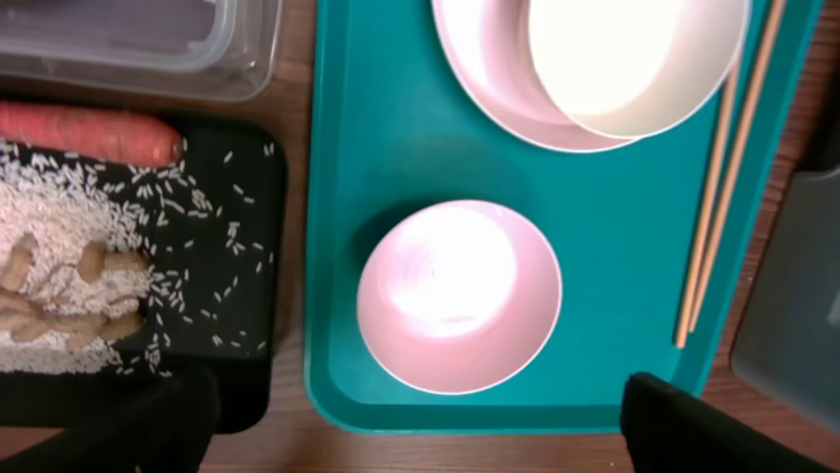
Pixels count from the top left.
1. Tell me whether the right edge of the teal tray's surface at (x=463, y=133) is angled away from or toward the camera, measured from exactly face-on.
Away.
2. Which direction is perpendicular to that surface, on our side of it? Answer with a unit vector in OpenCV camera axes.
[0.13, 0.25, -0.96]
